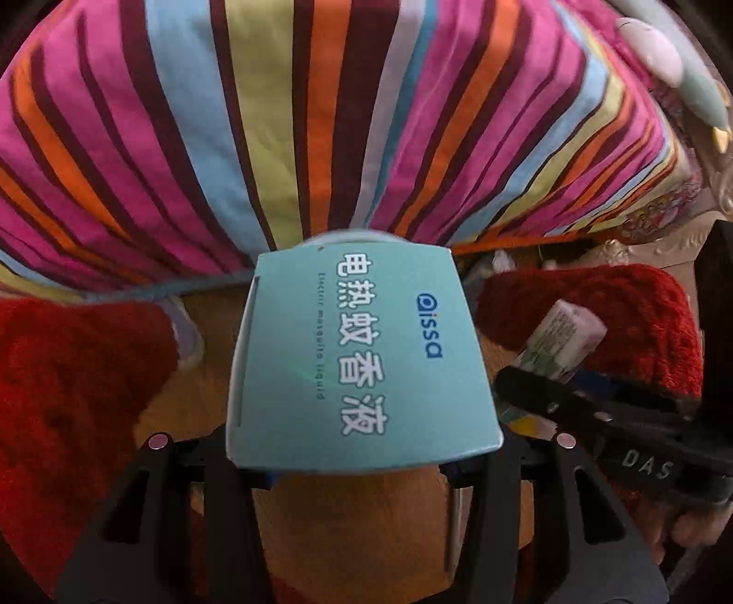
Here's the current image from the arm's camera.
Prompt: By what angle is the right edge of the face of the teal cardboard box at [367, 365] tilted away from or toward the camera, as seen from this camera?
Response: 1 deg away

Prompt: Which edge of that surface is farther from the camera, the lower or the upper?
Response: Upper

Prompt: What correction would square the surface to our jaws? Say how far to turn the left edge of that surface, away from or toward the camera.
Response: Turn it 1 deg toward the camera

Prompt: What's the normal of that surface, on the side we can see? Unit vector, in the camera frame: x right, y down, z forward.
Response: [0.01, -0.56, -0.83]

